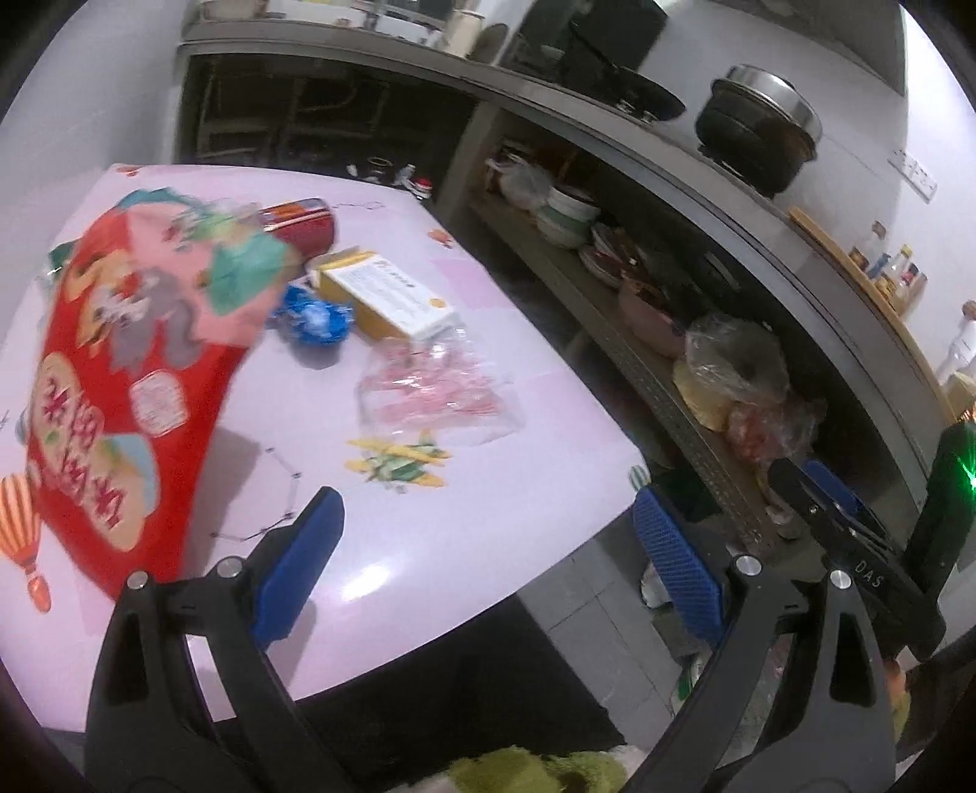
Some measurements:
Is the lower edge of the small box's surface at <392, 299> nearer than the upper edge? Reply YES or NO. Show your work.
Normal (right, down, forward): (0.39, -0.64, -0.66)
Result: YES
